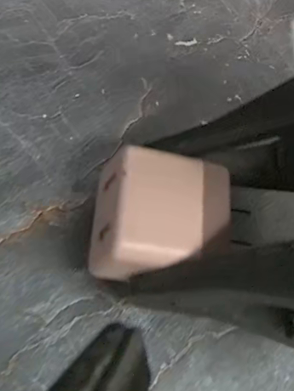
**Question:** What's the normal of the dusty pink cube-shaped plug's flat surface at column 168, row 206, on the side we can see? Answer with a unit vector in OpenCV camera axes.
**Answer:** [0.42, -0.31, -0.85]

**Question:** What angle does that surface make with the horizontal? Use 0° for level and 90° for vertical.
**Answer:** 3°

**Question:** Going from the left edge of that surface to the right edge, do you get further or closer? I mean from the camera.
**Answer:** Further

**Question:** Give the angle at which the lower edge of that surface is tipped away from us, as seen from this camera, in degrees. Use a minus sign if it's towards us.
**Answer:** -20

